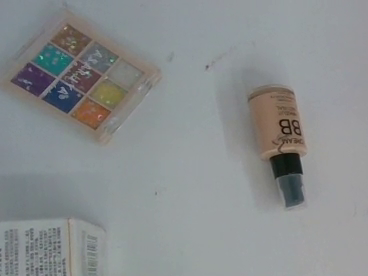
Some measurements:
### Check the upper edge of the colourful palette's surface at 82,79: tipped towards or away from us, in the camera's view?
Away from us

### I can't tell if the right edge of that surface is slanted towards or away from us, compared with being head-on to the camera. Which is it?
Towards us

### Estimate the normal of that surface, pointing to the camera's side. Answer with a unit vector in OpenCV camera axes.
[-0.11, -0.35, -0.93]

